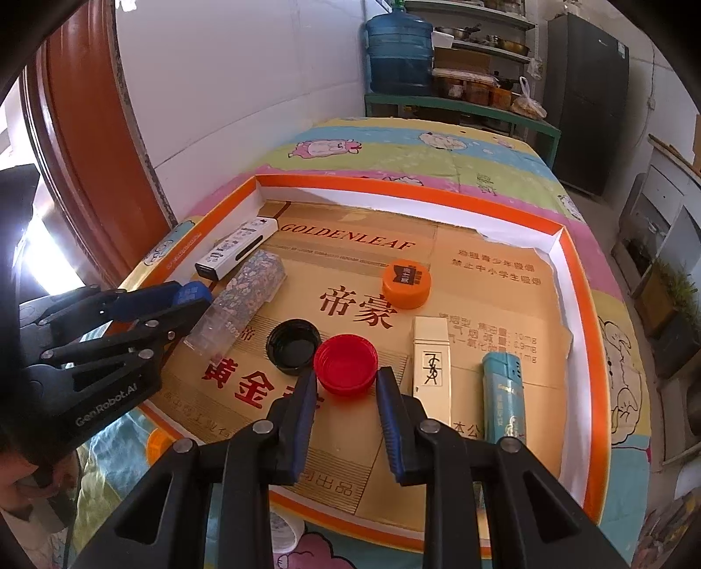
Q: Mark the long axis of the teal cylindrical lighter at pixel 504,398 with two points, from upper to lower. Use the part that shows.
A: 501,350 and 503,446
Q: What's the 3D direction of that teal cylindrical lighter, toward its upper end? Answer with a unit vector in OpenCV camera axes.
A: x=0.18, y=-0.77, z=0.62
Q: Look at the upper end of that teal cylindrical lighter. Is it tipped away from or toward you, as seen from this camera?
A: away from me
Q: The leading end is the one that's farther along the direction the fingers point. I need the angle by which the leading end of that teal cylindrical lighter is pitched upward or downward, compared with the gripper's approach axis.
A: 41 deg upward
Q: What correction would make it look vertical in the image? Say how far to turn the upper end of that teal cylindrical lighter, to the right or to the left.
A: turn it 2 deg to the right
